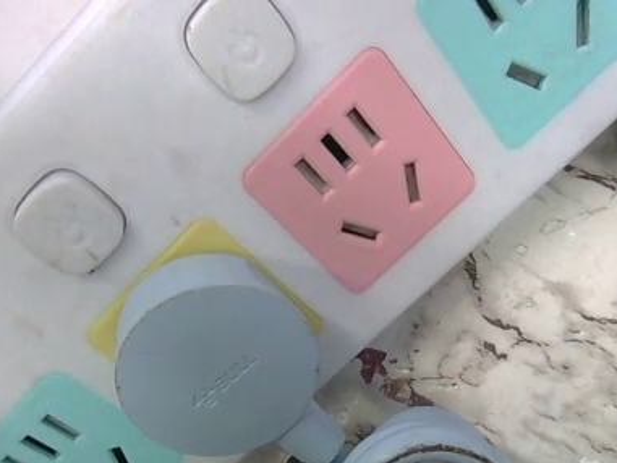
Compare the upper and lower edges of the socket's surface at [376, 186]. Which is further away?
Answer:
The lower edge
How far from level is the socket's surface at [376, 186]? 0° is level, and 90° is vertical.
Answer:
38°
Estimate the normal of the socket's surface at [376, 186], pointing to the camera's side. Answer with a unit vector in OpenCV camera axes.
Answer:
(0.15, 0.30, -0.94)
